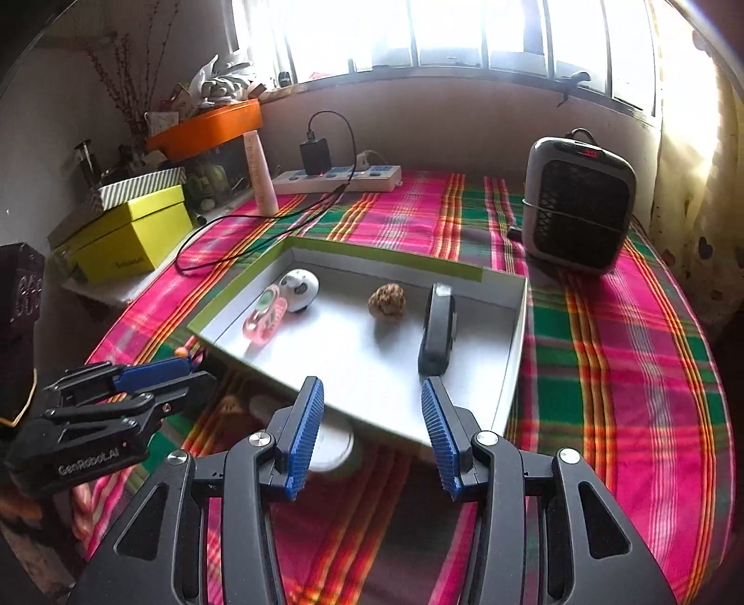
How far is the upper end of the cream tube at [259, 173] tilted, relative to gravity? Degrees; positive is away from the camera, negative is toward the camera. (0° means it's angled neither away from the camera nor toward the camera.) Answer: 3
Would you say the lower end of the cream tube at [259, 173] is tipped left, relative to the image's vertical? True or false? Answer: false
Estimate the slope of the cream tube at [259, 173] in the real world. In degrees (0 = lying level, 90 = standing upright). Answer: 86 deg
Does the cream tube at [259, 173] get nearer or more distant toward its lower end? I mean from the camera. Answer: more distant
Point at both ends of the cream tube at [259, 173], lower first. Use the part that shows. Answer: [270, 216] and [249, 131]
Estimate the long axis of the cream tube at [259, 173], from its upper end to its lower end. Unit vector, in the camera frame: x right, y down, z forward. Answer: x=0.10, y=0.78, z=0.62
